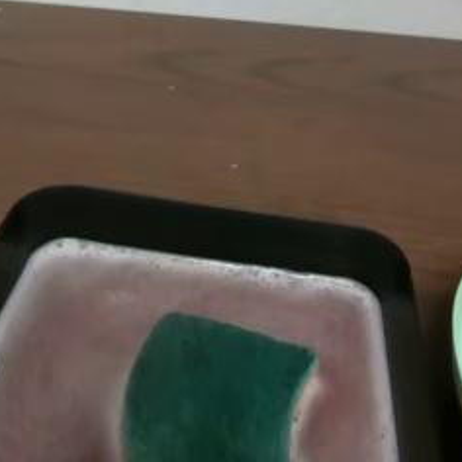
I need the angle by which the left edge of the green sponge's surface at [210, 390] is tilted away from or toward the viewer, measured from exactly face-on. Toward the viewer by 1 degree.
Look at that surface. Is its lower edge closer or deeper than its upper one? Closer.
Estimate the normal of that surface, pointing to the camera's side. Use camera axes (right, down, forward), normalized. (0.04, -0.64, -0.76)
